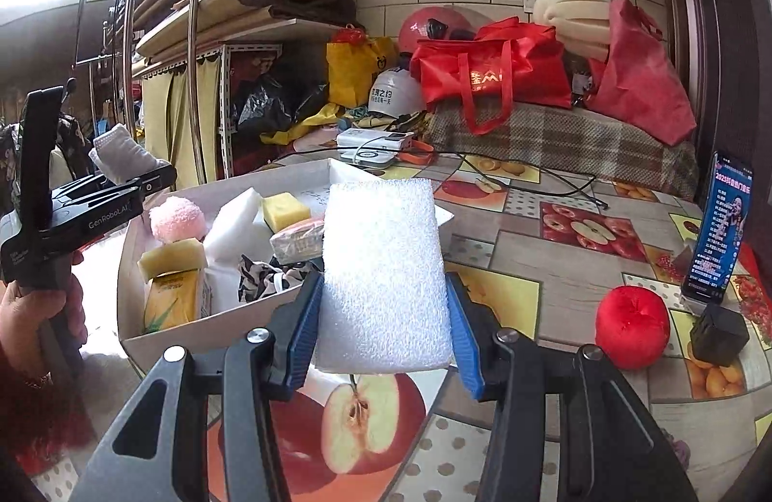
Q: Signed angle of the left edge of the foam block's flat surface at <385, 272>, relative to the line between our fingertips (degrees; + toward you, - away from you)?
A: -2
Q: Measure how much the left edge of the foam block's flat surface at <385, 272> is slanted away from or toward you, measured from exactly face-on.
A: 2 deg away
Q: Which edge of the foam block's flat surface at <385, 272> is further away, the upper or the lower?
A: Upper
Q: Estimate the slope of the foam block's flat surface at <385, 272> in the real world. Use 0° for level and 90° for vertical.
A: 26 deg
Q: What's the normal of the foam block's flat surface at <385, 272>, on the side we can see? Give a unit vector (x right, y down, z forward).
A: x=-0.03, y=-0.48, z=-0.88
